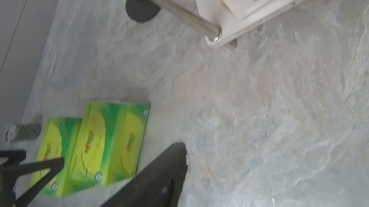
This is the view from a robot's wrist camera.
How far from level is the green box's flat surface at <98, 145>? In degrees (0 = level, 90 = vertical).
2°.
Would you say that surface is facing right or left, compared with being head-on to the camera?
Left.
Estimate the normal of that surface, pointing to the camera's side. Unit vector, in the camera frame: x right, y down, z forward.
x=-0.63, y=-0.08, z=-0.77
